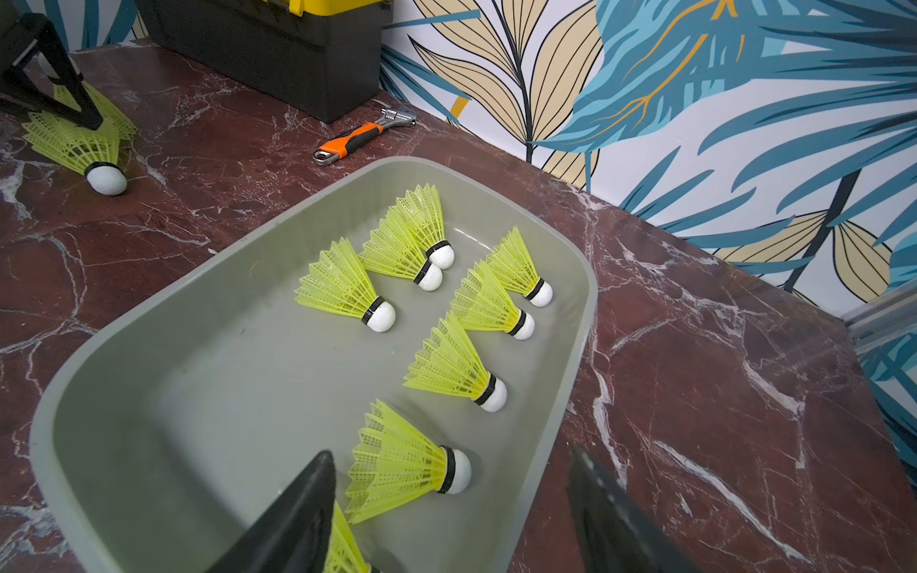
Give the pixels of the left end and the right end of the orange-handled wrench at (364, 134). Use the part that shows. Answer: (315, 161) and (413, 107)
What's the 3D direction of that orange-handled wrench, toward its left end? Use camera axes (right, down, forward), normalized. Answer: (-0.48, 0.61, -0.63)
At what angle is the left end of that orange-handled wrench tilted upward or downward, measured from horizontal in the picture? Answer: Down by 29 degrees.
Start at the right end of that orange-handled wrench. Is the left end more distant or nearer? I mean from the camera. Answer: Nearer.
